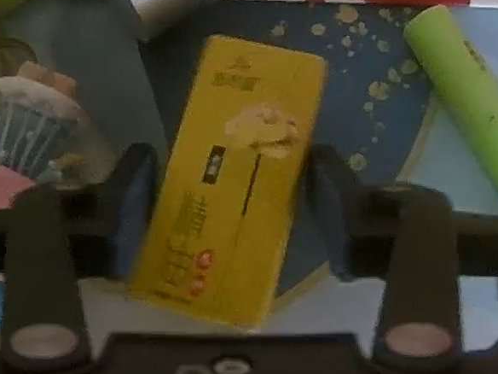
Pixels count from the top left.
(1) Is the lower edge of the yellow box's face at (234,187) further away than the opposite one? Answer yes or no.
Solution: No.
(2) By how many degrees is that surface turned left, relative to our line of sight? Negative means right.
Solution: 4
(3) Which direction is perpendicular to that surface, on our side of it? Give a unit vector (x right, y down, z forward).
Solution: x=-0.05, y=-0.27, z=-0.96
